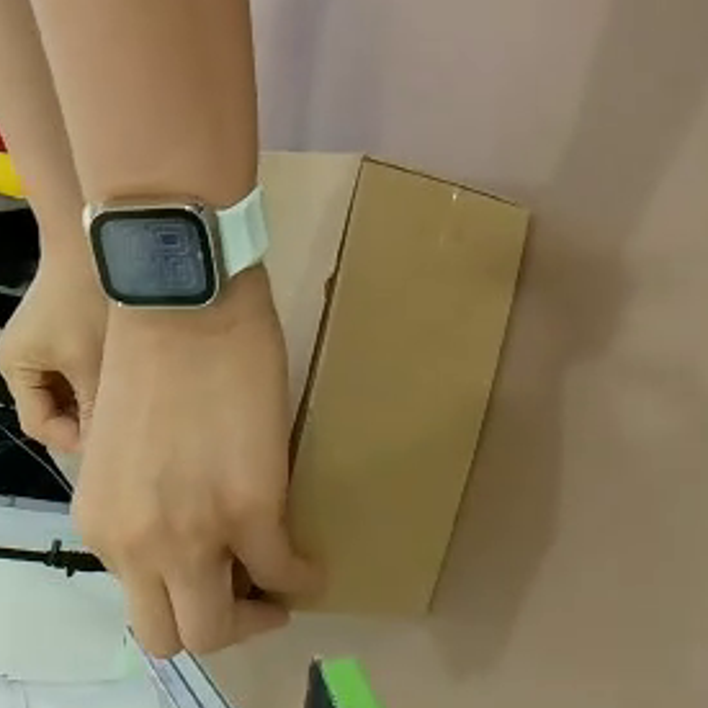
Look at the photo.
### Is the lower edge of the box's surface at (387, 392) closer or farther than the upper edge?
farther

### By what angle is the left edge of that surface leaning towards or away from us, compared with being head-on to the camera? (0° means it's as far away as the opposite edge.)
towards by 33°

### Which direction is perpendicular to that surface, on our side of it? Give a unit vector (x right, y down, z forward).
x=0.50, y=0.20, z=-0.84

